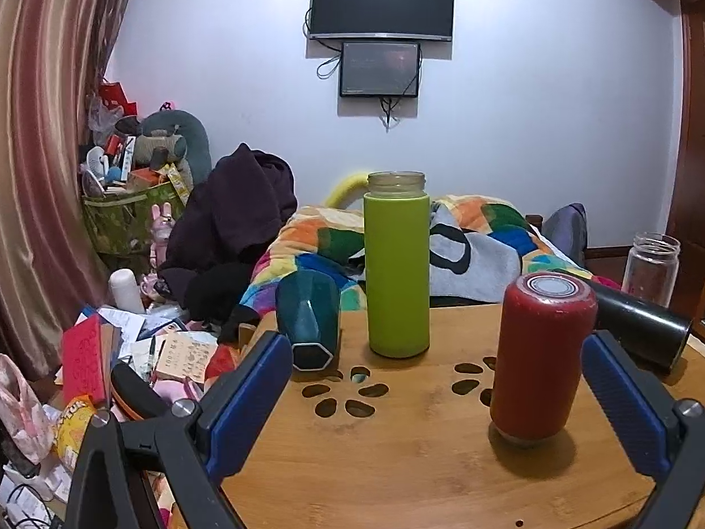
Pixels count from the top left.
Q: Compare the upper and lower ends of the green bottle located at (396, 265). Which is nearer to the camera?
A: upper
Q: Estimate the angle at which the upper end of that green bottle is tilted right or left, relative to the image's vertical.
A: 0 degrees
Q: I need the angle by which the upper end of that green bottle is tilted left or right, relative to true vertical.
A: right by 1 degree
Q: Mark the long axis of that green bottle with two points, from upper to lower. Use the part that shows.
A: (397, 171) and (398, 359)
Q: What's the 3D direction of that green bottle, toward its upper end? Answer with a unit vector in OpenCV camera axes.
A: (-0.04, -0.94, -0.34)
